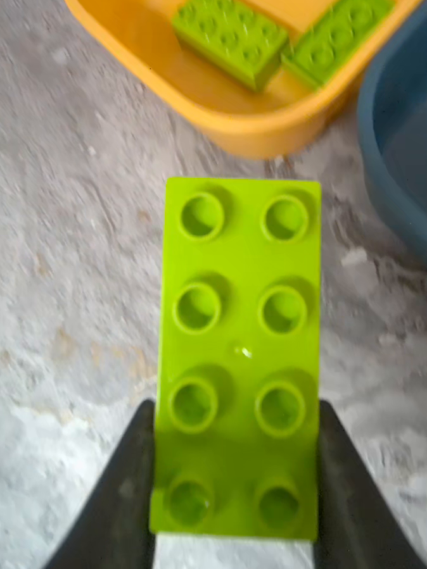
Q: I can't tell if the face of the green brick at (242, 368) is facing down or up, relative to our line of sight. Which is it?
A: Down
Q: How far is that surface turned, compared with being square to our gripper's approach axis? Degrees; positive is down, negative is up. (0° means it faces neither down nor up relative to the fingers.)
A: -35
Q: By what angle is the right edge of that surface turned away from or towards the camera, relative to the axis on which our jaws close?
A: 1° towards
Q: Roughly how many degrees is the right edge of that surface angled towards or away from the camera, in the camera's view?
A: 0°
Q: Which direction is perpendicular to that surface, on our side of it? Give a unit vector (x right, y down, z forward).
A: [-0.06, 0.09, -0.99]
